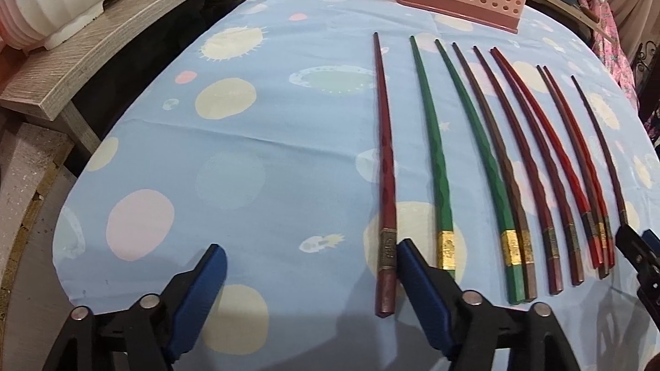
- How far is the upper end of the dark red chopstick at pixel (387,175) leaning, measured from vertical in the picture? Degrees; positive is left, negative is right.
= 2
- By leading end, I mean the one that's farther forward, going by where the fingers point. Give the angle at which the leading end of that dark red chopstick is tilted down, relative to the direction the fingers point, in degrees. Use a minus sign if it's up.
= -40
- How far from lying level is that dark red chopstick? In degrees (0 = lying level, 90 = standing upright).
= 0 degrees.
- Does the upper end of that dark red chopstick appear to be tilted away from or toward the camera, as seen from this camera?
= Away.
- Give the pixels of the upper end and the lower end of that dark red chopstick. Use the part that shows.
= (375,32) and (384,317)
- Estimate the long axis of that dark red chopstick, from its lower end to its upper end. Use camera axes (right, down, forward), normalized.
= [0.10, -0.85, 0.53]
